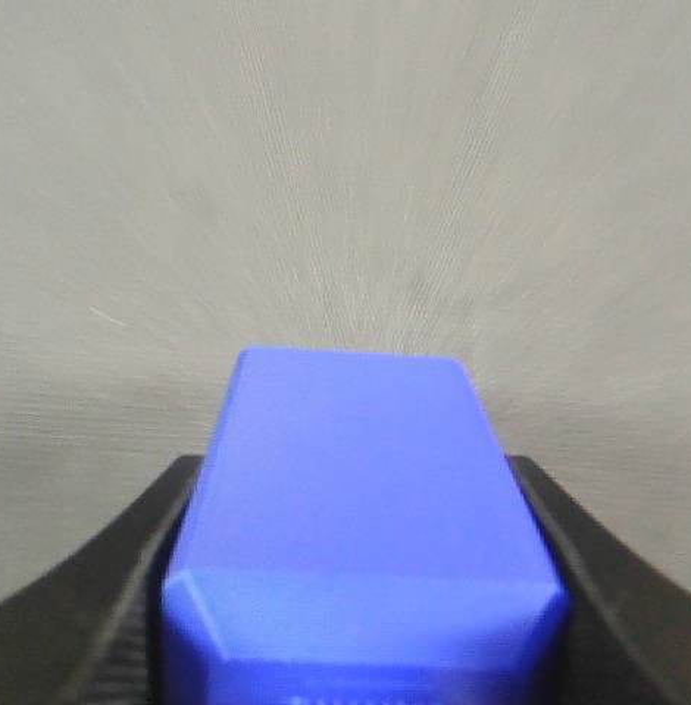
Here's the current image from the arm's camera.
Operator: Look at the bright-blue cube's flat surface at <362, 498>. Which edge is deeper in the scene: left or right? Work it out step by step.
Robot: Normal (right, down, forward): [0.07, -0.93, -0.37]
Result: Right
